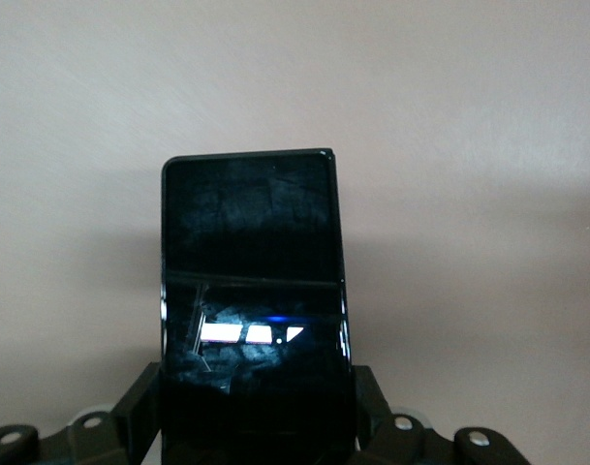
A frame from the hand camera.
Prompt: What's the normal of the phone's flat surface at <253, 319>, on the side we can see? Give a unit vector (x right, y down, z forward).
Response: [0.03, -0.09, -1.00]

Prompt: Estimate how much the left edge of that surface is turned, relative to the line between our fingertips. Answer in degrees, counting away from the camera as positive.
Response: 0

